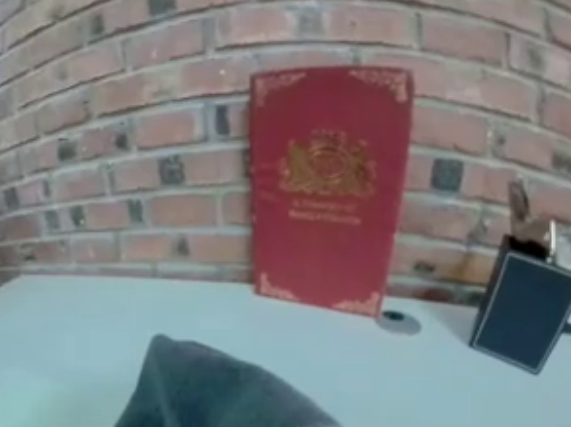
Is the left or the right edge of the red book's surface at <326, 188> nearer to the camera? Right.
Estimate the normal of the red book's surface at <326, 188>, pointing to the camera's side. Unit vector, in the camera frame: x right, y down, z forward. [-0.31, 0.17, -0.94]
